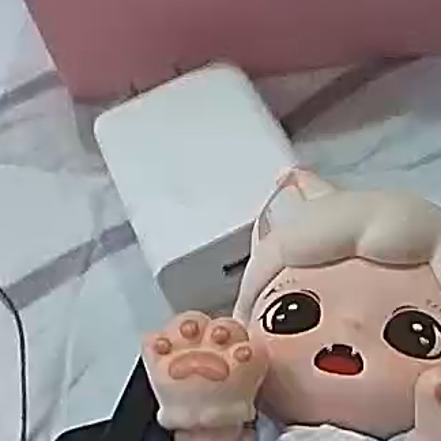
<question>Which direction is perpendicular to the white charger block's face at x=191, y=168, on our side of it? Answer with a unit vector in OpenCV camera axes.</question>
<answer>x=-0.23, y=-0.56, z=-0.80</answer>
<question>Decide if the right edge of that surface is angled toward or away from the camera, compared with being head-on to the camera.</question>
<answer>toward</answer>
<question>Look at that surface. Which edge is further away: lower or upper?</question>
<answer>upper</answer>
